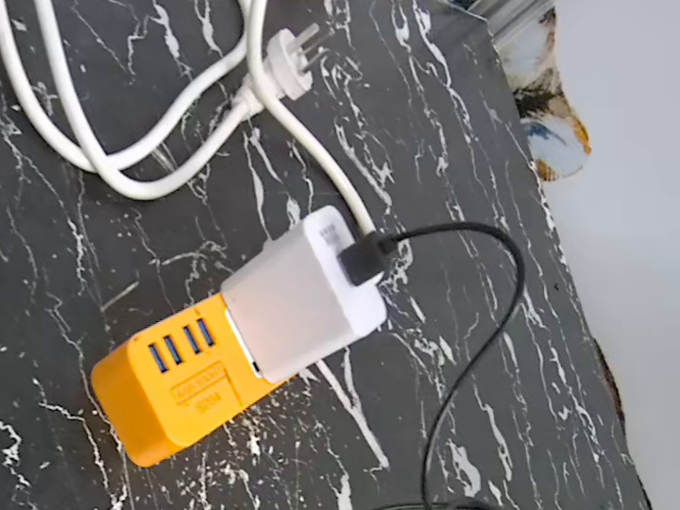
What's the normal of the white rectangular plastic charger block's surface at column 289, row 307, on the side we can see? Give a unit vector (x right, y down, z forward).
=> [-0.44, 0.21, -0.88]
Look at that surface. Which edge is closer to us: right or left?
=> The right edge
